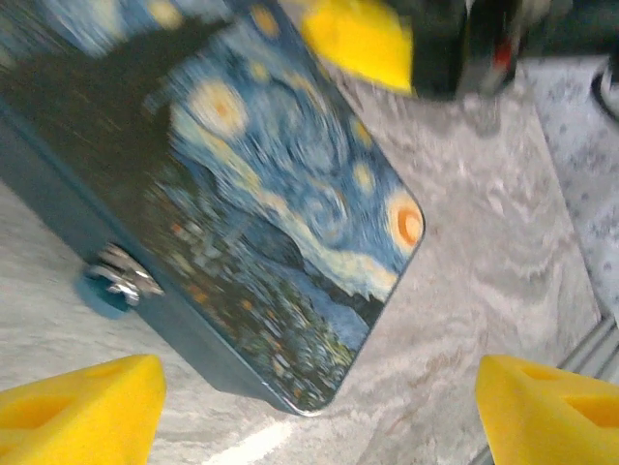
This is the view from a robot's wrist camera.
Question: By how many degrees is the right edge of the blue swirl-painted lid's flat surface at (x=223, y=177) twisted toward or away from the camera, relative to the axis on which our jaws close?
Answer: 36 degrees away from the camera

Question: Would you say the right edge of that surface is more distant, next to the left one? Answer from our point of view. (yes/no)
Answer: yes

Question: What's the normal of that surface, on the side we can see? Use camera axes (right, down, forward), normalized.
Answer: (0.58, -0.21, -0.79)

